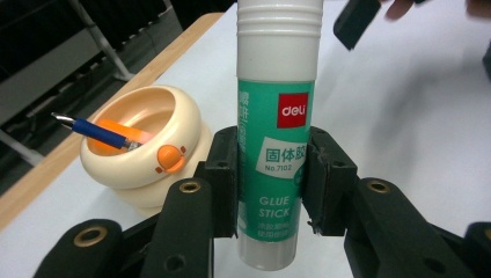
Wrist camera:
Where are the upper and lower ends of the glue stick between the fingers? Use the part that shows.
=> column 280, row 0 and column 266, row 269
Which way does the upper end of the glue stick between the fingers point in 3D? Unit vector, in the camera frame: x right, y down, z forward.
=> (0.02, -0.96, -0.27)
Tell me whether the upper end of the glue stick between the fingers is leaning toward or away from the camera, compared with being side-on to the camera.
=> toward the camera
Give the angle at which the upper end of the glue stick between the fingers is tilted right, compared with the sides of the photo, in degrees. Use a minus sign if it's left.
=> 3
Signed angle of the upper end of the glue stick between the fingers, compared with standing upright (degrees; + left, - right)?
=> -20
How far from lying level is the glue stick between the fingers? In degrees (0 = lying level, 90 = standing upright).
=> 54 deg
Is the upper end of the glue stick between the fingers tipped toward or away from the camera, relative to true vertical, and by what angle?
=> 32 deg away from the camera
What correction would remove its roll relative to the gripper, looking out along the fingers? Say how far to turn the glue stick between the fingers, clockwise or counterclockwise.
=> turn it 1 deg counterclockwise
